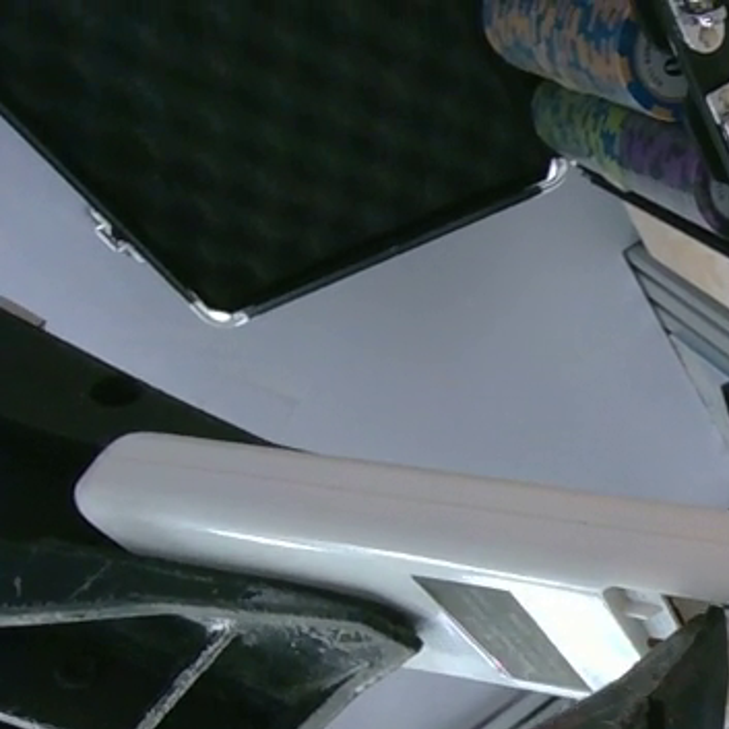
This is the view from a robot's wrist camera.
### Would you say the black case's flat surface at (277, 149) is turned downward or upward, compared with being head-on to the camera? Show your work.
Normal (right, down, forward): [-0.14, 0.50, -0.86]
Result: Downward

